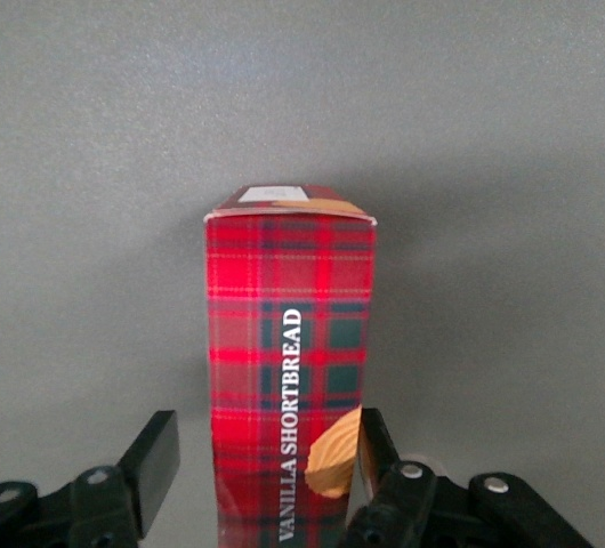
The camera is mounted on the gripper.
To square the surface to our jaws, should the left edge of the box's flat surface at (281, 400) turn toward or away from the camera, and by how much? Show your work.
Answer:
Normal (right, down, forward): x=0.07, y=0.24, z=-0.97
Line between the fingertips: x=1.00, y=-0.01, z=0.02
Result: turn it 3° away from the camera
